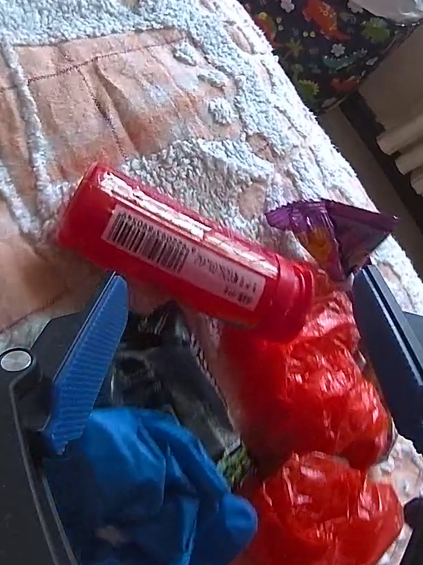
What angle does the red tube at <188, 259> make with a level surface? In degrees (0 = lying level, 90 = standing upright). 3 deg
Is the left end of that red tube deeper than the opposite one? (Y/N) N
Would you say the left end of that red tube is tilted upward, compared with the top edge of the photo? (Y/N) Y
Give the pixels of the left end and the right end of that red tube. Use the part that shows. <70, 197> and <308, 314>
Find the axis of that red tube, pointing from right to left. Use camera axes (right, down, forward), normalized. x=-0.85, y=-0.40, z=-0.35
